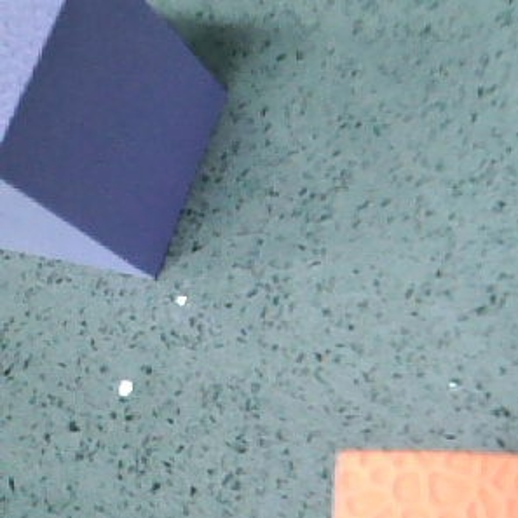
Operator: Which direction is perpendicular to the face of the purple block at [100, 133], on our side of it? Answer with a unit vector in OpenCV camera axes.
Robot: (0.85, 0.18, -0.50)
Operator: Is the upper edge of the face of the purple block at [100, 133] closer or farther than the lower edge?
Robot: Closer
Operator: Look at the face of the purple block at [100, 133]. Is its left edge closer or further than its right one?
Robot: Closer
